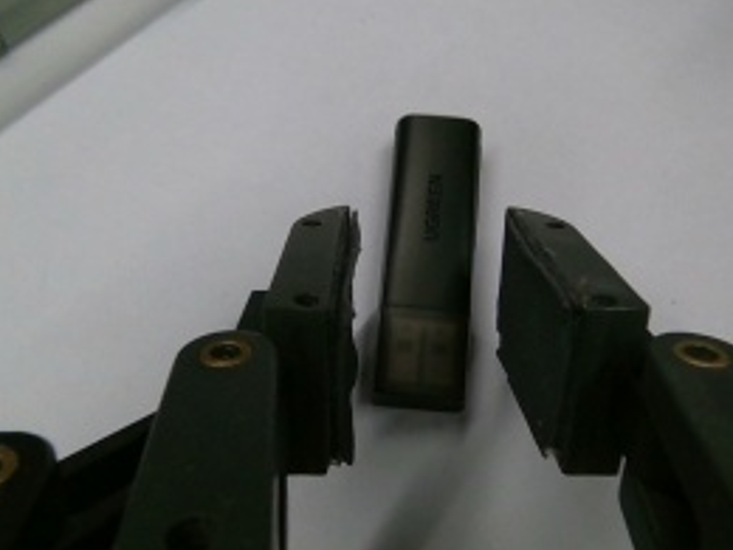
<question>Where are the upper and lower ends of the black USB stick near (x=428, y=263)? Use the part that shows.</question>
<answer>(x=439, y=118) and (x=416, y=407)</answer>
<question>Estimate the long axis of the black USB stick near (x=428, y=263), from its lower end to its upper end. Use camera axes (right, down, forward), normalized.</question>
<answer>[0.12, -0.89, 0.44]</answer>
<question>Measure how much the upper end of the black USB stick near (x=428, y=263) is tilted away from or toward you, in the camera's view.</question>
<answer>30° away from me</answer>
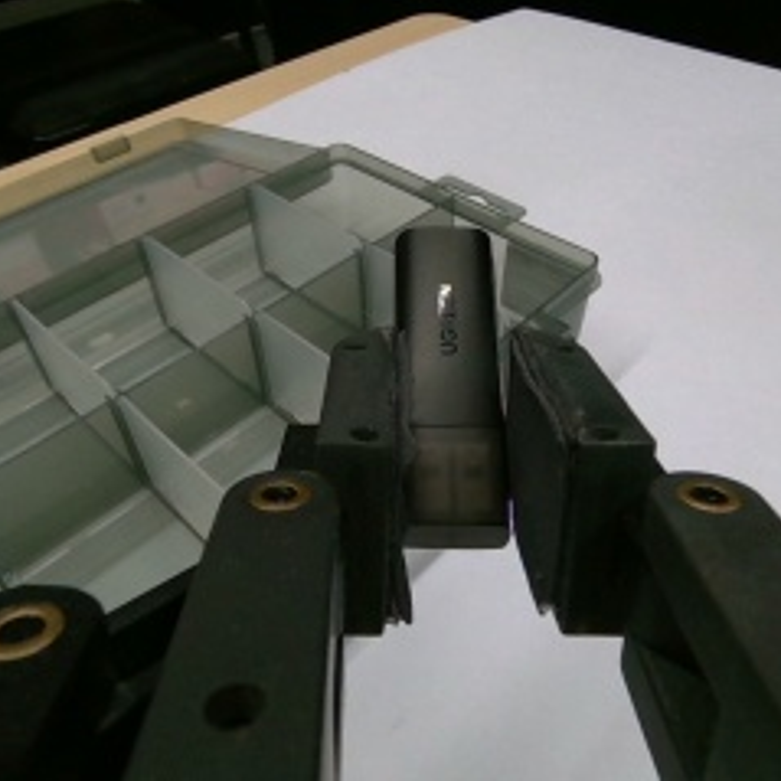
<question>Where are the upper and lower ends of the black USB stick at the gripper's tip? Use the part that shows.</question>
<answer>(x=440, y=227) and (x=463, y=548)</answer>
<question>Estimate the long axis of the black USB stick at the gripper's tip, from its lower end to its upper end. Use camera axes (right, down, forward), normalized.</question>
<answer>[-0.02, -0.88, 0.48]</answer>
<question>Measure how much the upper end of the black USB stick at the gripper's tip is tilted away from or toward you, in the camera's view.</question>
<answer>30° away from me</answer>
